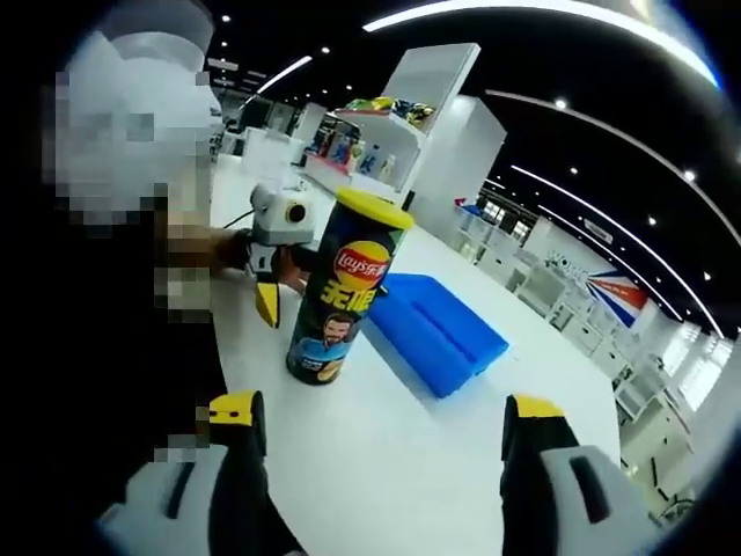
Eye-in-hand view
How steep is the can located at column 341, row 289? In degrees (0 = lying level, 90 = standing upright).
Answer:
88 degrees
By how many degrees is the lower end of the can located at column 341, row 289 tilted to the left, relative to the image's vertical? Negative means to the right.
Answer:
21
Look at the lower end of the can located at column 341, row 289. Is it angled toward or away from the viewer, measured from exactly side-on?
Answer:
away
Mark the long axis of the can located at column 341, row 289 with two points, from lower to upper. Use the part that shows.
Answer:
column 306, row 382 and column 379, row 197
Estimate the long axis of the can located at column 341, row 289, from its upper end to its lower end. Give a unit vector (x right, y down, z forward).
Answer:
[-0.37, 0.82, 0.44]
